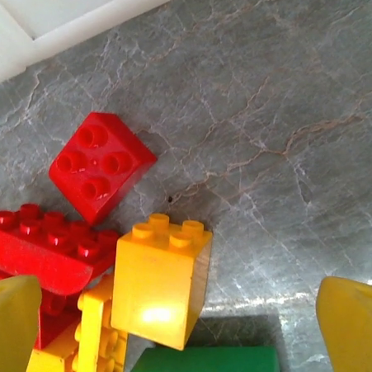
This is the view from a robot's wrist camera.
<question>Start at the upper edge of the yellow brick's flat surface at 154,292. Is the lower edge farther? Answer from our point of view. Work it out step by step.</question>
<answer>Normal (right, down, forward): x=-0.29, y=0.17, z=-0.94
Result: yes</answer>
